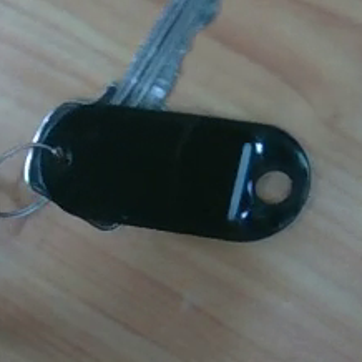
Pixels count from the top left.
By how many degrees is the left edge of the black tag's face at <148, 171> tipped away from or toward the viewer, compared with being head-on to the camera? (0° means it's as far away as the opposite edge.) away by 3 deg
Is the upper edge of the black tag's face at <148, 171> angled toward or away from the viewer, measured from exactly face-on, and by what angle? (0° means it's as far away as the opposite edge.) toward by 7 deg
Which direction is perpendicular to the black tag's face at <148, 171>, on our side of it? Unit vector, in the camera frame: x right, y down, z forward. x=-0.01, y=0.13, z=-0.99
